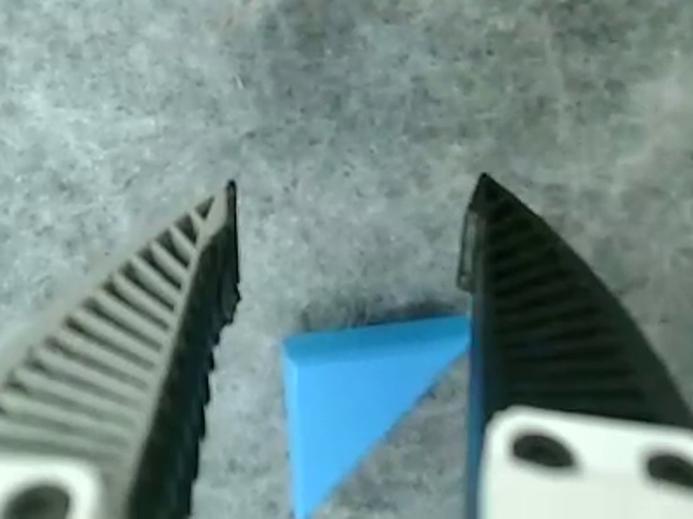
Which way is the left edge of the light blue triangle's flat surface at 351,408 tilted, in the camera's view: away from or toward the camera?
toward

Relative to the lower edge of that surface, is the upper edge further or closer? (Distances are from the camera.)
closer

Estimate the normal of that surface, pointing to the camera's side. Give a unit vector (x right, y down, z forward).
(0.16, 0.40, -0.90)

